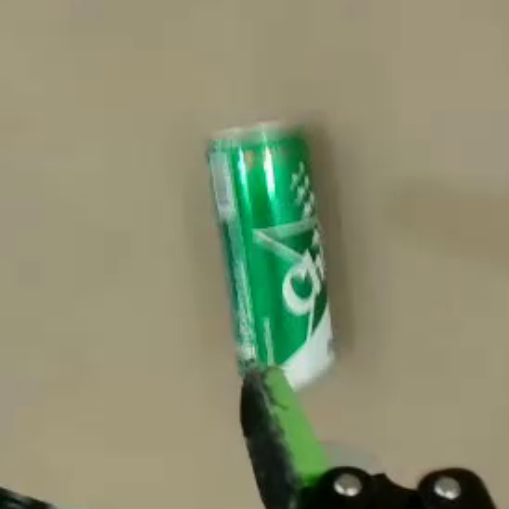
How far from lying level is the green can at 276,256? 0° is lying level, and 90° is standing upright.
1 deg
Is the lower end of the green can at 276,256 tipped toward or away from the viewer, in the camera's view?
away
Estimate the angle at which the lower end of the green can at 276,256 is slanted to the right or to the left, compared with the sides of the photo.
right by 8 deg
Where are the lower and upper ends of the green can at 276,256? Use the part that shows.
293,388 and 254,124
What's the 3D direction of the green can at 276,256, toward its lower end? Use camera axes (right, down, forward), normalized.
(0.15, 0.97, 0.18)
